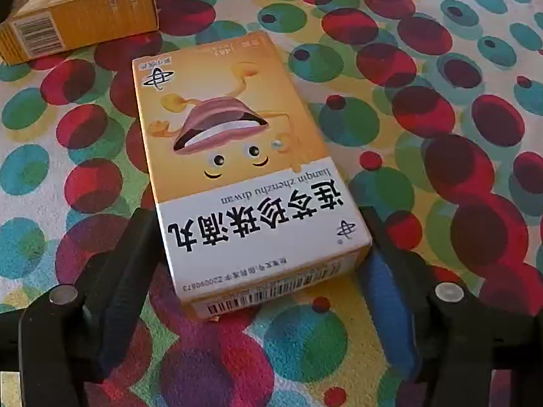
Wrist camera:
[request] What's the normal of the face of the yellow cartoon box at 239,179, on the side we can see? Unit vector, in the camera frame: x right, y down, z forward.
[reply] [0.03, -0.43, -0.90]
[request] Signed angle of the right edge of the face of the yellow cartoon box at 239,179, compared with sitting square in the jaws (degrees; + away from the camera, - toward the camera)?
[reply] -1
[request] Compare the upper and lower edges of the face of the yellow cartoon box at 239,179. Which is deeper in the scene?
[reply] The upper edge.
